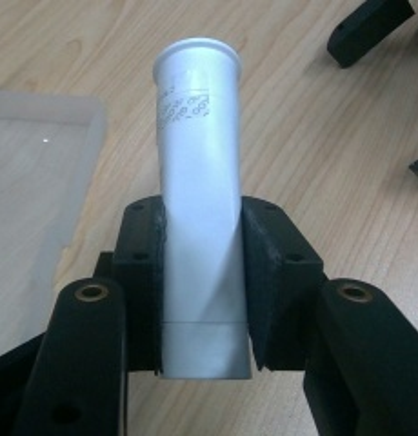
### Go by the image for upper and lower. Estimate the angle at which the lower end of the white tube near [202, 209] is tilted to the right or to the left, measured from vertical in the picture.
2° to the right.

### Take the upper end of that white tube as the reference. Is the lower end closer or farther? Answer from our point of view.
Closer.

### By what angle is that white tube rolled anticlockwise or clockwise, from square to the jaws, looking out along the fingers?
1° anticlockwise.

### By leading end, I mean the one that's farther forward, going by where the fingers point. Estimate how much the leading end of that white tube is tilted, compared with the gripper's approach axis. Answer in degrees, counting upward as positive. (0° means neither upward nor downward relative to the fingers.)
59

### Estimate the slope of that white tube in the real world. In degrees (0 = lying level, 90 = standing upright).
14°.

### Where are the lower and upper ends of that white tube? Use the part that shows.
[209, 378] and [195, 38]

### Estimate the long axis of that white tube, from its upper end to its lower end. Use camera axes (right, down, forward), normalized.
x=0.04, y=0.97, z=-0.24

